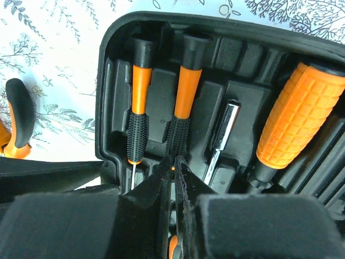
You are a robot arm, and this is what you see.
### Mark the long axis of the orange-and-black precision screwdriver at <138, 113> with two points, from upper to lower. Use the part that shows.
<145, 35> and <132, 189>

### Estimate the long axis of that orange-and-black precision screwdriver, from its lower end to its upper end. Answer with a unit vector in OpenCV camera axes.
(0.16, -0.83, -0.54)

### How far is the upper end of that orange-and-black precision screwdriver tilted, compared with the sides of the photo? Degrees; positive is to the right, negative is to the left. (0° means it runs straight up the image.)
5

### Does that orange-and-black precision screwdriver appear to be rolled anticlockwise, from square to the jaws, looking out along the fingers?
No.

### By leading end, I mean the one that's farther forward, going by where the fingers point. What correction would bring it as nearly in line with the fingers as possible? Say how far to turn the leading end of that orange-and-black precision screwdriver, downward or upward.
Turn it 74 degrees down.

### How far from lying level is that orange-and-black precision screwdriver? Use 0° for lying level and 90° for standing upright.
0 degrees.

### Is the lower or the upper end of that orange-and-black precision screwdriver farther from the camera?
Lower.

